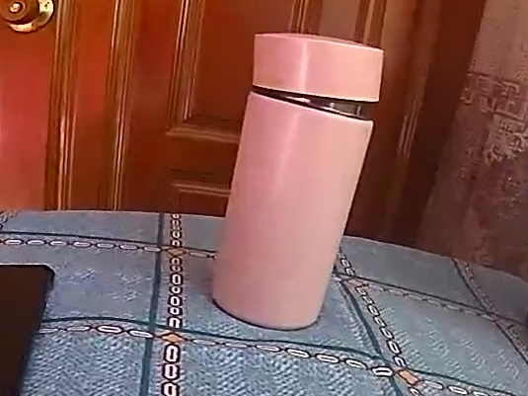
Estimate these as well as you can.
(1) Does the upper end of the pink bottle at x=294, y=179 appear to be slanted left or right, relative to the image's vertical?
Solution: Right
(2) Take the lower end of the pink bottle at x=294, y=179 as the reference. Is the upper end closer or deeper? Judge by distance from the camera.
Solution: Closer
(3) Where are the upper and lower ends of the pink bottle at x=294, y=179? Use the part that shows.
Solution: x=323, y=34 and x=263, y=326
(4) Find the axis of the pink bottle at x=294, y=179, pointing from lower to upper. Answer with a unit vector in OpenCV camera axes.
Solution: (0.18, -0.95, -0.26)
